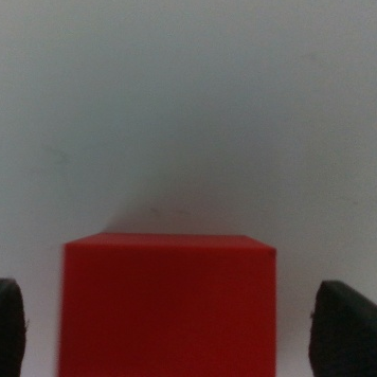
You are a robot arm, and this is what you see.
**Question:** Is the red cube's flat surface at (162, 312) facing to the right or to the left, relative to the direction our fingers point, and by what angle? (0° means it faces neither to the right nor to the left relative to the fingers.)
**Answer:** to the left by 3°

